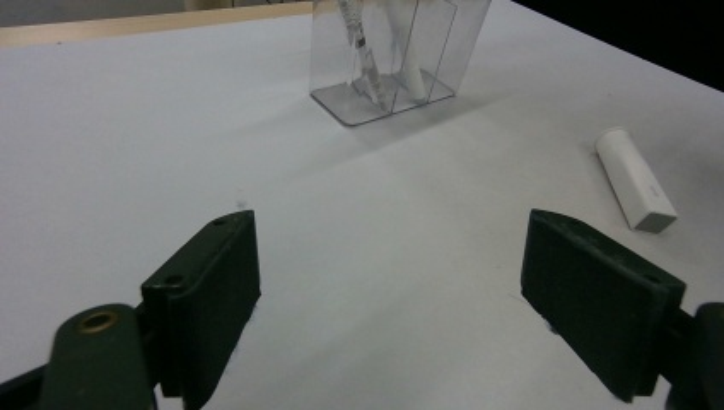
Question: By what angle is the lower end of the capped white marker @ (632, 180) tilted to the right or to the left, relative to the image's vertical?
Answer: 28 deg to the right

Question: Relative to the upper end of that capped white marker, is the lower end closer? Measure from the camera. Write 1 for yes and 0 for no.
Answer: 1

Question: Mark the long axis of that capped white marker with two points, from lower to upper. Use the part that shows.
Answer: (660, 232) and (606, 130)

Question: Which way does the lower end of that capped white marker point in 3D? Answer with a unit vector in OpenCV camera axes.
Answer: (-0.12, 0.74, -0.67)

